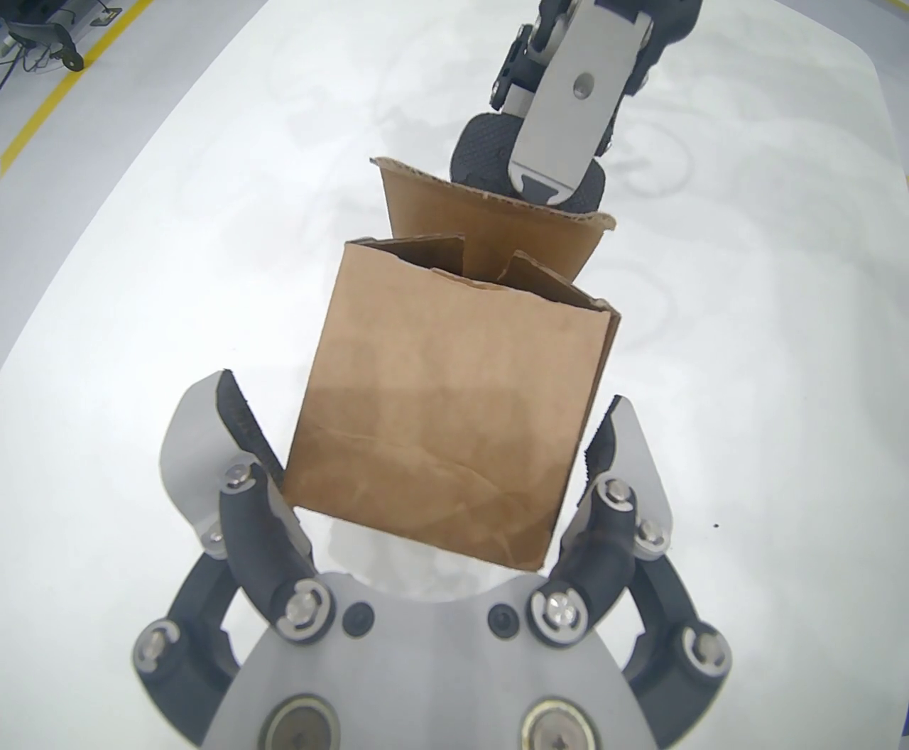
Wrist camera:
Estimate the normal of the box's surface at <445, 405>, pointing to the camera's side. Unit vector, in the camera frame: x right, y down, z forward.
x=0.04, y=-0.06, z=-1.00

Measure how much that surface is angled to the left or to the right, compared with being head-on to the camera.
To the right by 1 degree.

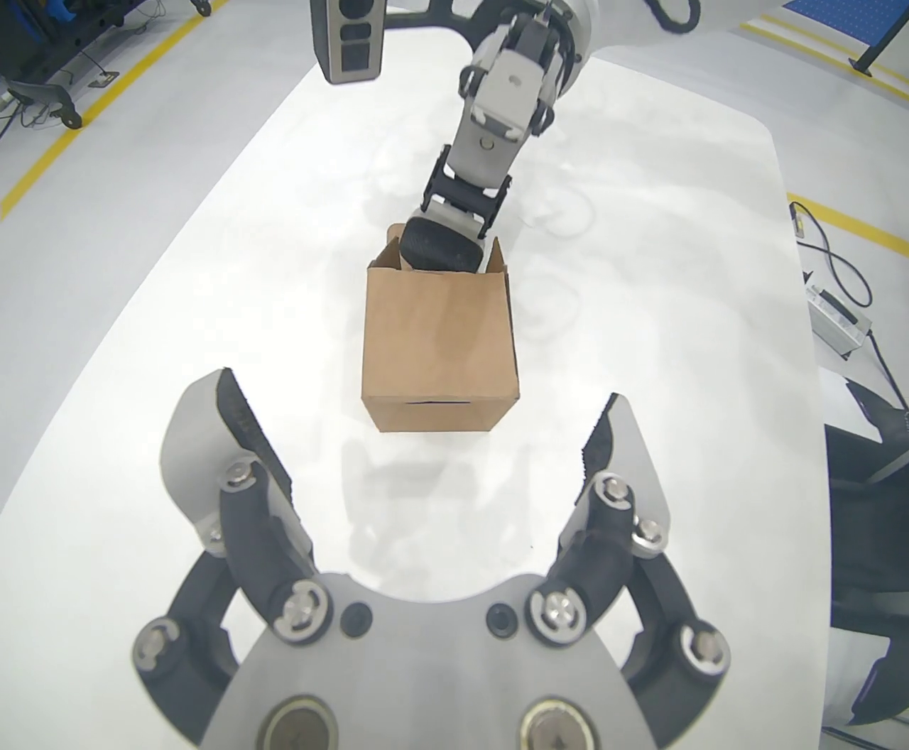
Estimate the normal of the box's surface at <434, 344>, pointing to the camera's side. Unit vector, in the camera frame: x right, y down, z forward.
x=0.11, y=-0.36, z=-0.93

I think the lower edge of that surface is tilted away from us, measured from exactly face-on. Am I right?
No.

